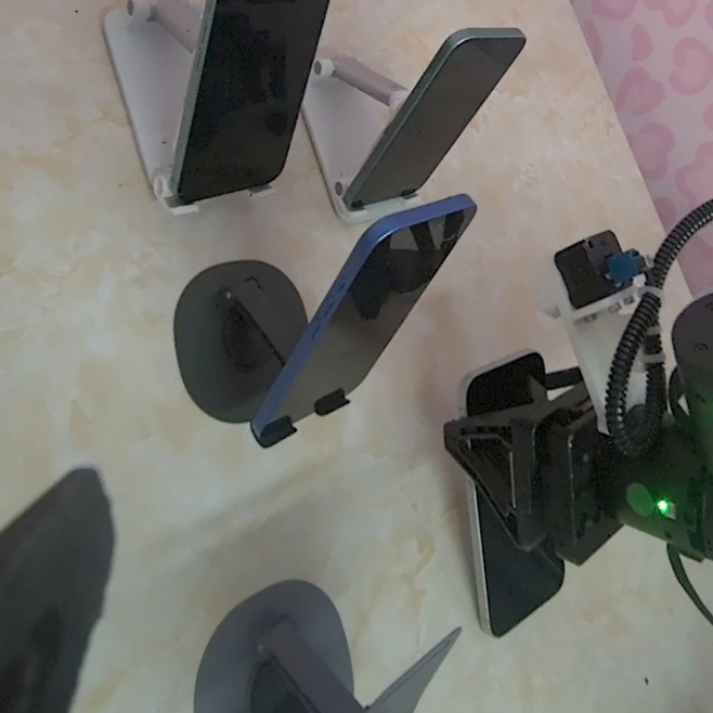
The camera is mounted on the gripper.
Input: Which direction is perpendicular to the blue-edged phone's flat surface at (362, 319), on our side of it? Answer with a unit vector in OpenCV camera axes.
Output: x=0.56, y=0.78, z=-0.29
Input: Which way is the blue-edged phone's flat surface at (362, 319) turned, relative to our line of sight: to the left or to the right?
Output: Right.
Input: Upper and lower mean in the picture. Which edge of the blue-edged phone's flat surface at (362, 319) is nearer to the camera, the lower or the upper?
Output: Upper.
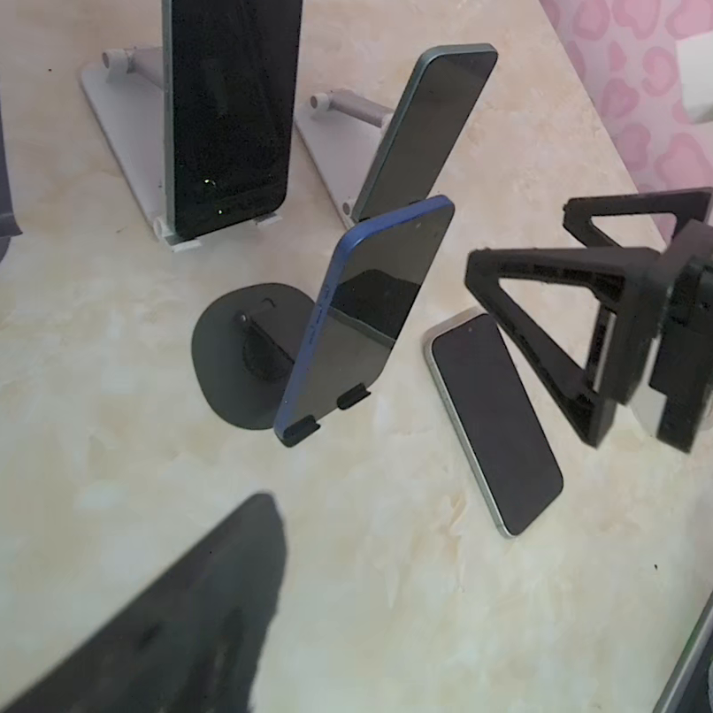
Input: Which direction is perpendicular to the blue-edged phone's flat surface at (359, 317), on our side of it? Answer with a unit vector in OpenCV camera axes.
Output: x=0.62, y=0.70, z=-0.35
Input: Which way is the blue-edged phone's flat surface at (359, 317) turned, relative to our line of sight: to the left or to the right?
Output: Right.
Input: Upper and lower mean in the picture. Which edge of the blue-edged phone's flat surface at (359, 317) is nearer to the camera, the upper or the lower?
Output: Upper.
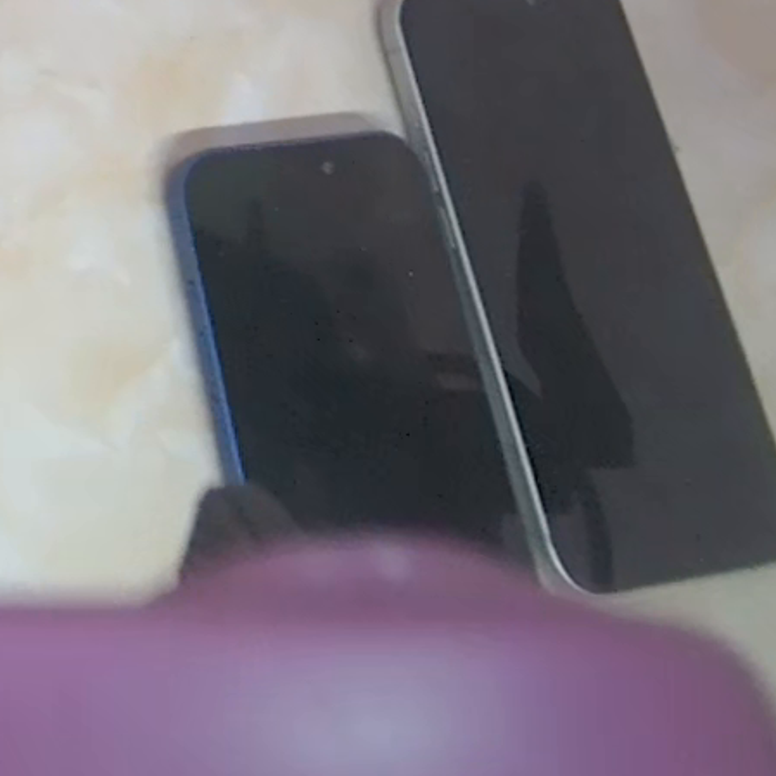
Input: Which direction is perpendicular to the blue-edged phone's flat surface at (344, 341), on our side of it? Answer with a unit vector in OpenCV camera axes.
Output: x=0.55, y=-0.02, z=-0.84
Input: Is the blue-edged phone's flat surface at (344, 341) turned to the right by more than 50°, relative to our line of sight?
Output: No.
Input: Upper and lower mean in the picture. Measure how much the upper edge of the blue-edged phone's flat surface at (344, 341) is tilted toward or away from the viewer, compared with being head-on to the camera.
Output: Away by 3°.
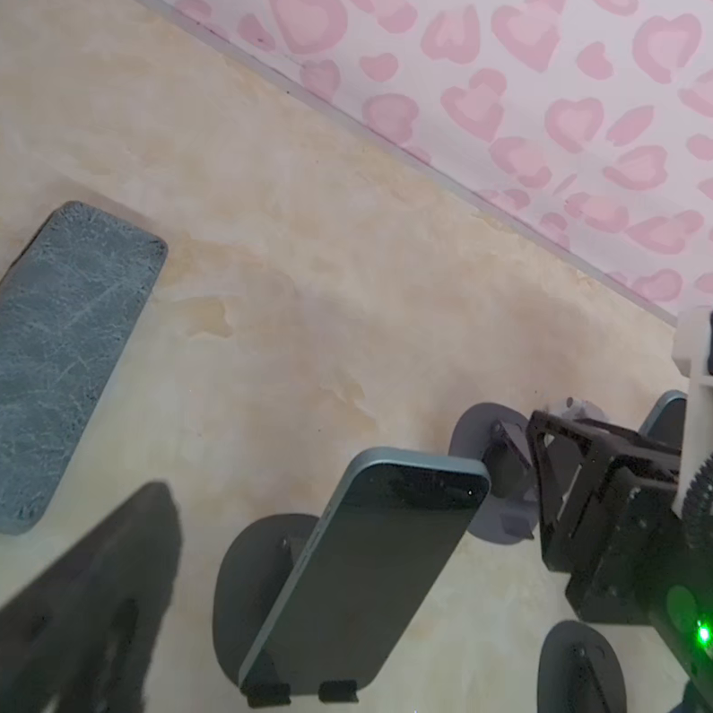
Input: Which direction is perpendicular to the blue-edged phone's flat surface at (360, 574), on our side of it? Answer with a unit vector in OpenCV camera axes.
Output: x=0.17, y=0.65, z=-0.74
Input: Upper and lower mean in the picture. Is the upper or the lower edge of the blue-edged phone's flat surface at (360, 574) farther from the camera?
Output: Lower.
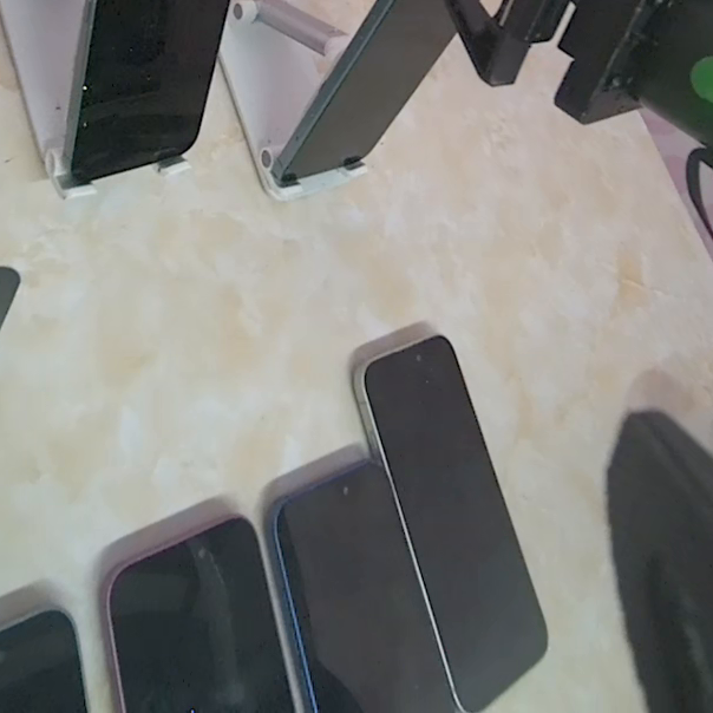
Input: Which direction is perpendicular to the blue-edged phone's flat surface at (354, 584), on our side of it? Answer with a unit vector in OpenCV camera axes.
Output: x=0.62, y=-0.15, z=-0.77
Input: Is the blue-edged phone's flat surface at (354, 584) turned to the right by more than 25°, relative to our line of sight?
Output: Yes.
